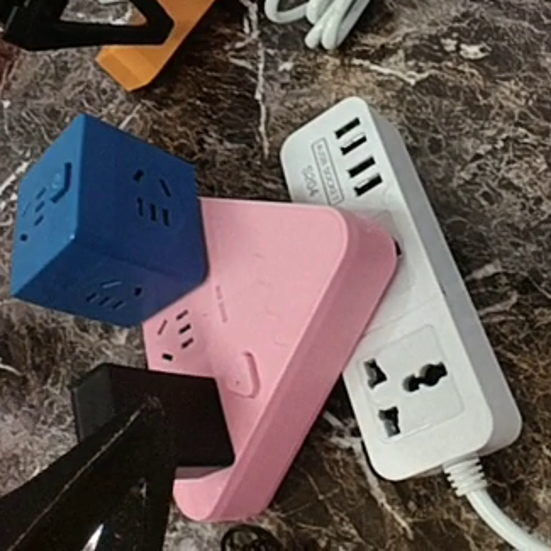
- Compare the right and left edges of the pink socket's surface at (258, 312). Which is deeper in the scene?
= left
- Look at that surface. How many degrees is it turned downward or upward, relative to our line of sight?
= up by 12 deg
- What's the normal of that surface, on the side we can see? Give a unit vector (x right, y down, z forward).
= x=-0.68, y=-0.20, z=-0.71
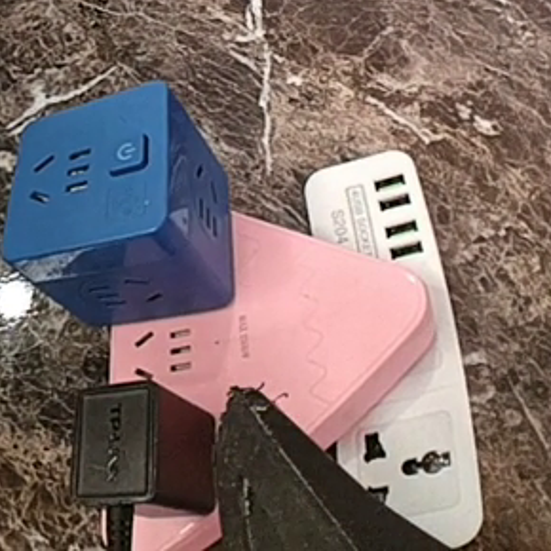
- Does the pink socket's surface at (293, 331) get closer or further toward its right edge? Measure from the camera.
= closer
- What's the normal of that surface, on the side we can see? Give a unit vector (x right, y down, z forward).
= x=-0.28, y=-0.38, z=-0.88
